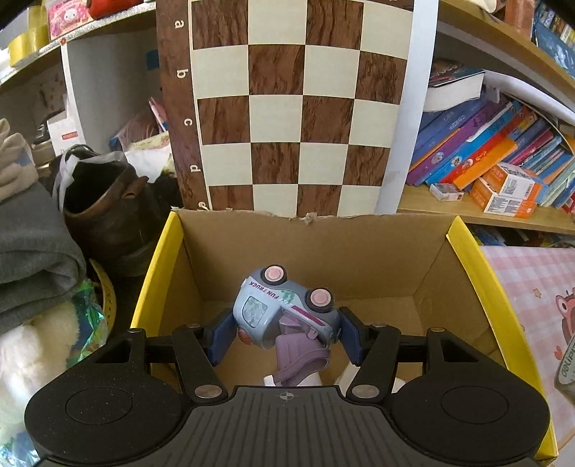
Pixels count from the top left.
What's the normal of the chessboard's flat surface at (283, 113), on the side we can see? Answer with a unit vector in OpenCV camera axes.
x=0.05, y=0.66, z=-0.75
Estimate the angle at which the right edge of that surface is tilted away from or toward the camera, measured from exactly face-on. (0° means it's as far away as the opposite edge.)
away by 2°
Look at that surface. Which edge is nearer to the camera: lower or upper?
upper
